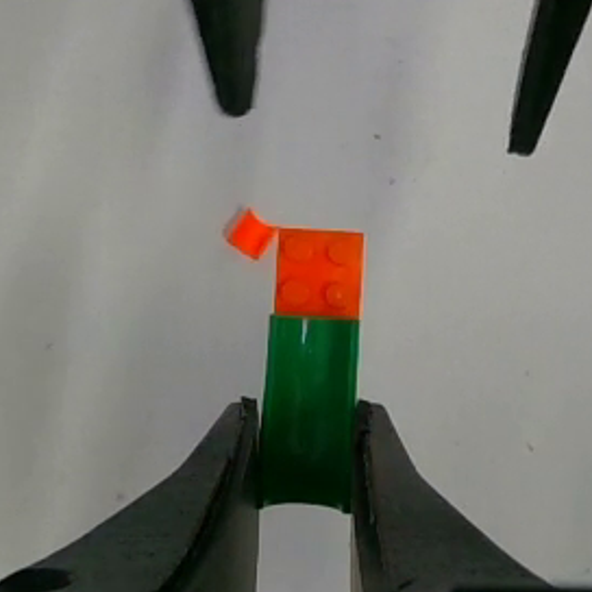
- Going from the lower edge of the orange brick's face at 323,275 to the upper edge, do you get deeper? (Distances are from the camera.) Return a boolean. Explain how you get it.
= Normal (right, down, forward): x=0.00, y=-0.34, z=-0.94
Result: true
